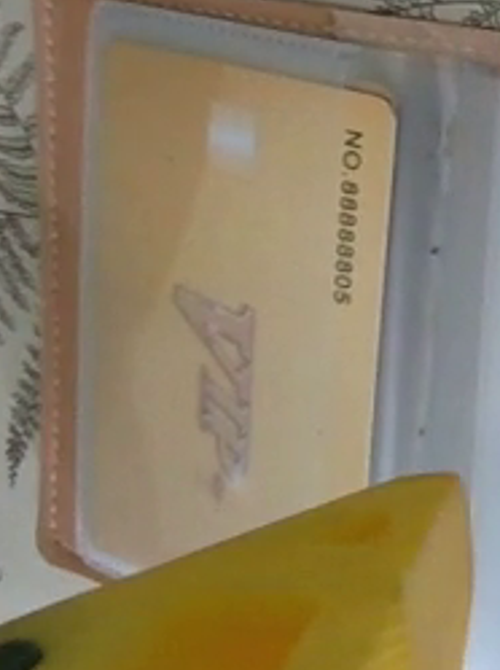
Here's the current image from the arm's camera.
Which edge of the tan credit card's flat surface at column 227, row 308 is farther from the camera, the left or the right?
The left edge

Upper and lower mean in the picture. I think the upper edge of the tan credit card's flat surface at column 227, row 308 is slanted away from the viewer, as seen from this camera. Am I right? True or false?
False

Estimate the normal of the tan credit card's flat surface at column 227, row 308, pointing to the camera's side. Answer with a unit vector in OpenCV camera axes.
x=-0.67, y=0.27, z=-0.69

